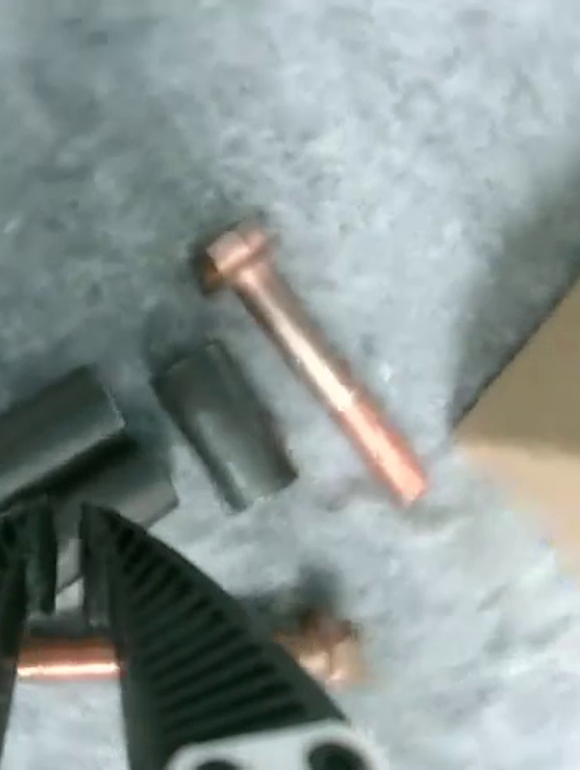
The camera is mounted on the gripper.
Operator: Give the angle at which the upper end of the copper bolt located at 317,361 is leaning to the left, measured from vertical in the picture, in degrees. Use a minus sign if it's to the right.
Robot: 37
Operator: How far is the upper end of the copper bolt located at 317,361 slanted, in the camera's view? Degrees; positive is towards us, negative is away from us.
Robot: 17
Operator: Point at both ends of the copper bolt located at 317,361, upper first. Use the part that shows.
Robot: 220,232 and 420,497
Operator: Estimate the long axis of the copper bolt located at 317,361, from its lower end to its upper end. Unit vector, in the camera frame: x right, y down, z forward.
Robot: x=-0.57, y=-0.77, z=-0.28
